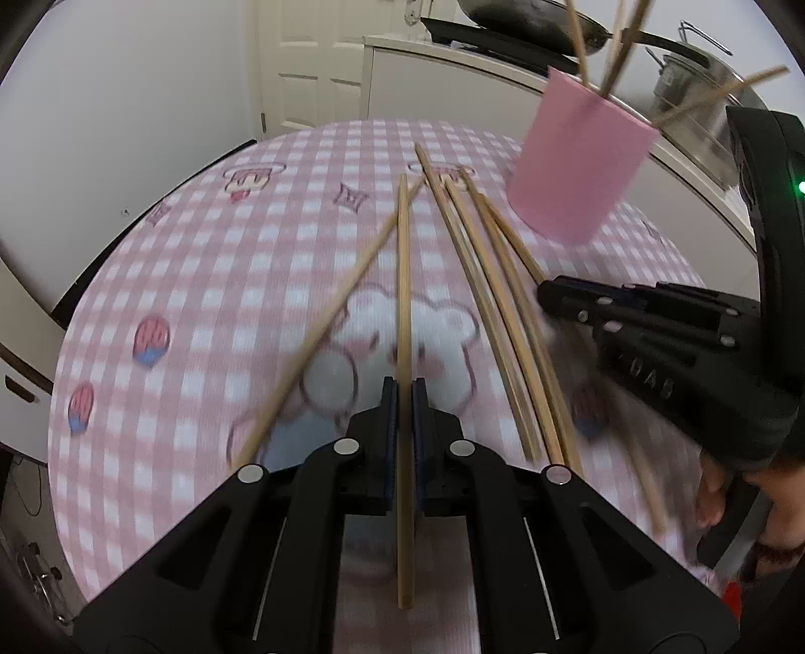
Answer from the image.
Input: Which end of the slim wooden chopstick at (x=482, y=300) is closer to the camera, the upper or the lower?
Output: the lower end
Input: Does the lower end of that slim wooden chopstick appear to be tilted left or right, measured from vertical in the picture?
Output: right
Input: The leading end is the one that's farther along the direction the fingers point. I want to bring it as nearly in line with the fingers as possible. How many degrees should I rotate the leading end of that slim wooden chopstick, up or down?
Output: turn it down by 43°
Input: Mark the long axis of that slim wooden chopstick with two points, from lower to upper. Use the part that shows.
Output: (x=535, y=461) and (x=415, y=144)
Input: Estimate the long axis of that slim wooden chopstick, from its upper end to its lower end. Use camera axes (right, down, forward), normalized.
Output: x=0.18, y=0.86, z=-0.47
